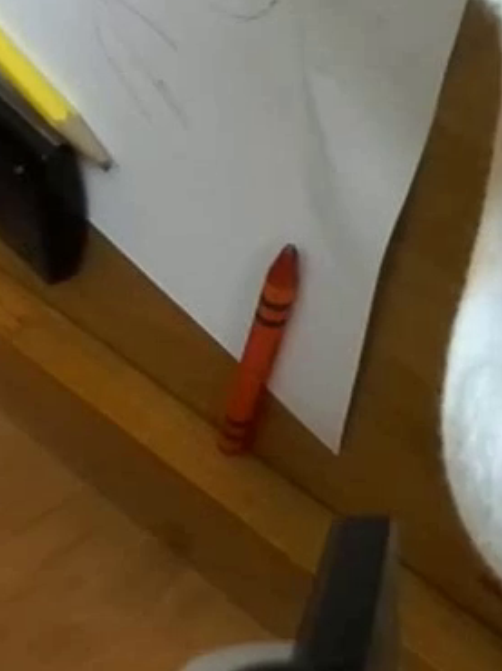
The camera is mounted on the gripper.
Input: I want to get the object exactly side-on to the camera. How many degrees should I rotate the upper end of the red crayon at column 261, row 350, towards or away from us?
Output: turn it away from us by 49 deg
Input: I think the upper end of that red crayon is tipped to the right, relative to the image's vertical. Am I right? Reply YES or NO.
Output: YES
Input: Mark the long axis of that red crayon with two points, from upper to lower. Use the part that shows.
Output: column 292, row 245 and column 230, row 455
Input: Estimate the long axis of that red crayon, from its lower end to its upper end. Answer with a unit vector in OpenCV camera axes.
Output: (0.18, -0.64, -0.74)
